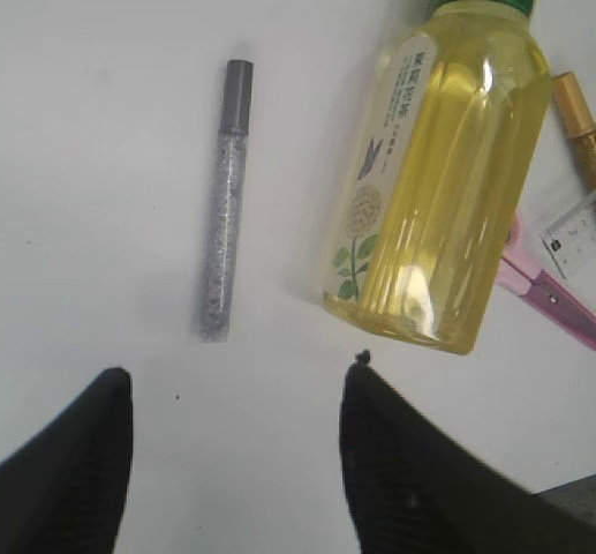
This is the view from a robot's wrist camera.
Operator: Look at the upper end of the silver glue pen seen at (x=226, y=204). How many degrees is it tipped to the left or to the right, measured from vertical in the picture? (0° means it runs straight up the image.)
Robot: 6 deg to the right.
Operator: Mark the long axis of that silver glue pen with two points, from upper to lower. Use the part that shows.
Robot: (x=240, y=60) and (x=212, y=341)
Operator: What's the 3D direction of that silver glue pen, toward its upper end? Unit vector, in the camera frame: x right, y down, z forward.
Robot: (0.11, -0.99, -0.10)
